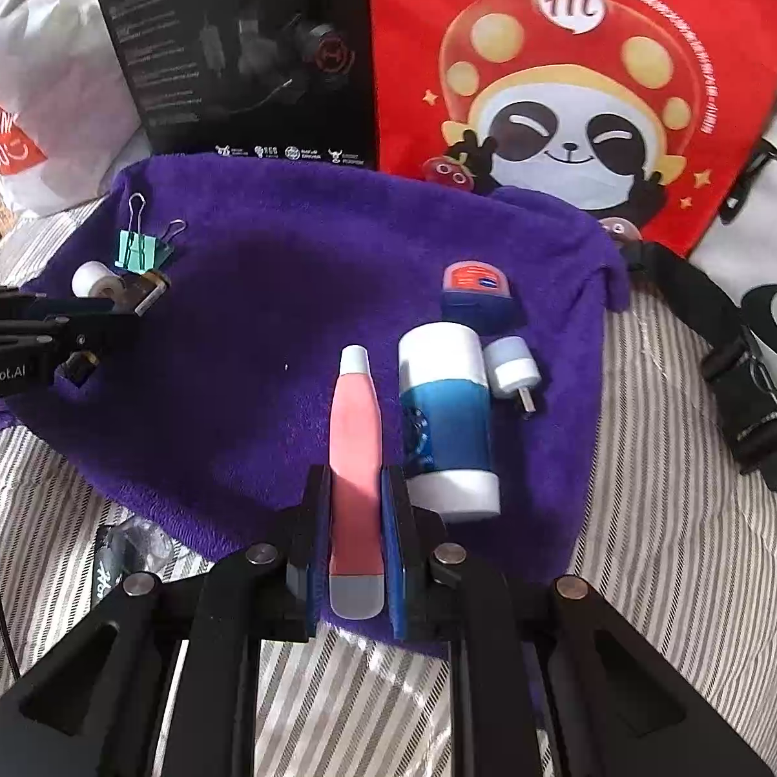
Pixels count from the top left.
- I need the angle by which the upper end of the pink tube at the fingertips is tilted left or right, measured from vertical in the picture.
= 0°
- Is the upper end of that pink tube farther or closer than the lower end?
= farther
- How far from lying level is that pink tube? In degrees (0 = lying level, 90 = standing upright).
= 1°
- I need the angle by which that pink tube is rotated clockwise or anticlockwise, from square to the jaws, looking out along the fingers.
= 1° anticlockwise
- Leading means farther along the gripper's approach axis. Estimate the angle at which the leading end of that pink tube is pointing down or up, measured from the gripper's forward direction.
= 49° up
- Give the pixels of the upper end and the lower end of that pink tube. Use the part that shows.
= (354, 345) and (356, 619)
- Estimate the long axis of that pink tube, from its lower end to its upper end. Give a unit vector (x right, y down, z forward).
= [-0.04, -0.91, 0.42]
